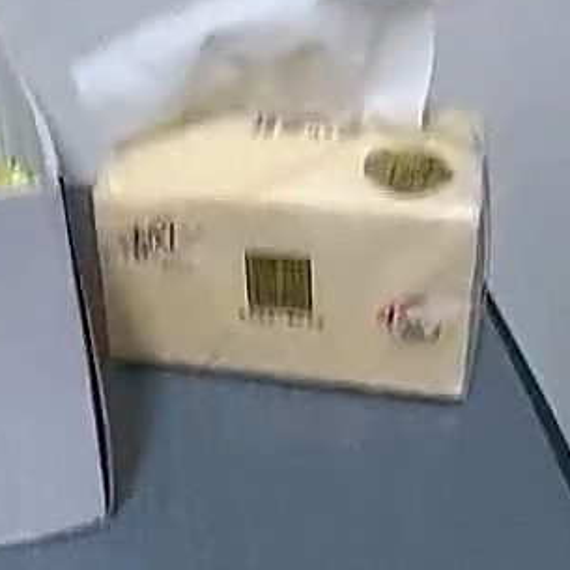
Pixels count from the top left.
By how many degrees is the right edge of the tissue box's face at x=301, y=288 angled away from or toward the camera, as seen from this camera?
Toward by 12°

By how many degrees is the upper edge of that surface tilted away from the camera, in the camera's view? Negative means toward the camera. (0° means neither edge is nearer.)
-30

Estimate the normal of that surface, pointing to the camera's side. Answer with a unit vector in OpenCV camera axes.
[-0.18, 0.50, -0.85]

